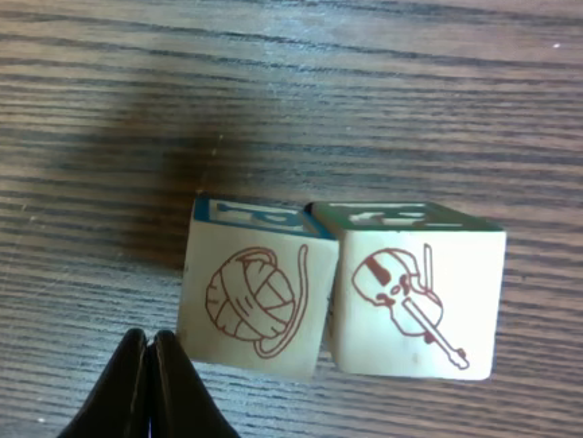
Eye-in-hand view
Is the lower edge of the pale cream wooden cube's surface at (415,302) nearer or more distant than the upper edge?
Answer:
More distant
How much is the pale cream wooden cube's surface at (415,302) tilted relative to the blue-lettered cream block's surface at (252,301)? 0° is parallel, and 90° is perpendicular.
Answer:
5 degrees
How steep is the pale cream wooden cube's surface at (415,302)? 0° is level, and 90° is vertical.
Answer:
1 degree
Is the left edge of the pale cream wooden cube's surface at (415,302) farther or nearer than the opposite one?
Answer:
Nearer
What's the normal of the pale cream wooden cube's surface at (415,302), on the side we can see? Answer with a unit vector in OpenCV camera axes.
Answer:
x=0.19, y=0.21, z=-0.96
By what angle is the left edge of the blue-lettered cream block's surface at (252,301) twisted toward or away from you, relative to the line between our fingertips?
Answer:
6 degrees away
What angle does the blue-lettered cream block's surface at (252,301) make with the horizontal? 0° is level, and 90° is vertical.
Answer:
5 degrees
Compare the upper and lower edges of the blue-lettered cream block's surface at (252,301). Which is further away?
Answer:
Lower
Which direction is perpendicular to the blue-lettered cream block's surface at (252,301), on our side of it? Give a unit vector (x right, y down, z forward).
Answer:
x=0.20, y=0.12, z=-0.97
